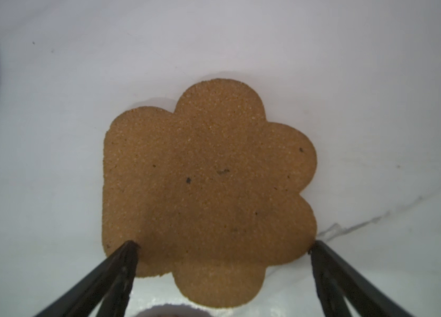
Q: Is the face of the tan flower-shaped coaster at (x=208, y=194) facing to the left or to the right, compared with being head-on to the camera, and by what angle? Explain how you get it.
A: Normal (right, down, forward): [-0.03, 0.00, -1.00]
Result: 6° left
